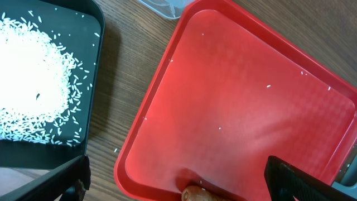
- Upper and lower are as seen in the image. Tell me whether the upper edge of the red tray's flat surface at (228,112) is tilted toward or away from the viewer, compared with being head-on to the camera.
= Toward the viewer.
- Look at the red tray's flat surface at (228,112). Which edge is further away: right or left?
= The right edge.
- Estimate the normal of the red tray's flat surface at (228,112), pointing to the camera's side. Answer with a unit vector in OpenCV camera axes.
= (0.24, 0.21, -0.95)
